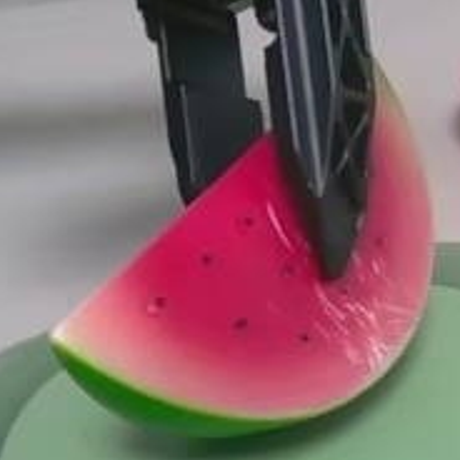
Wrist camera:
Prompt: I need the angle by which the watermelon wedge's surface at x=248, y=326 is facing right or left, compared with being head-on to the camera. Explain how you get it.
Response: Normal (right, down, forward): x=0.44, y=-0.31, z=-0.84
Result: Right by 28°

